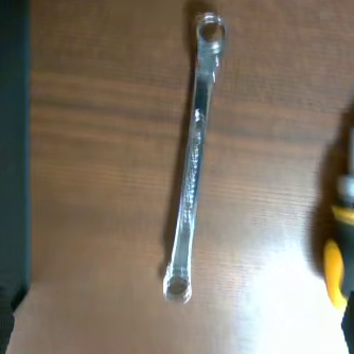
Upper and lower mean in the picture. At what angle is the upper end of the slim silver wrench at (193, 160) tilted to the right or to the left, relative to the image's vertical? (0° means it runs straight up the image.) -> 7 degrees right
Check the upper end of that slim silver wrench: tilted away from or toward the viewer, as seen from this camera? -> toward
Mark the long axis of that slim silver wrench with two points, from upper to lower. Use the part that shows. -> (213, 12) and (175, 300)
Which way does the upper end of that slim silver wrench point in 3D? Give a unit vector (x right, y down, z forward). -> x=0.11, y=-0.94, z=-0.31
